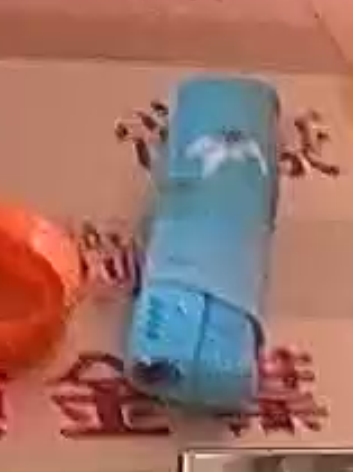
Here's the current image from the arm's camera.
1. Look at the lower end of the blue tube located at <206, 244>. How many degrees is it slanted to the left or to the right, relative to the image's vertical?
8 degrees to the left
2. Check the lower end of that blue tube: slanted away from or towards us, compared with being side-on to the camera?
Towards us
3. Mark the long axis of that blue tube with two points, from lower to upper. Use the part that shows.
<184, 414> and <229, 75>
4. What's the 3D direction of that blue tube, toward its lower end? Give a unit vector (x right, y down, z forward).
x=-0.10, y=0.67, z=-0.73
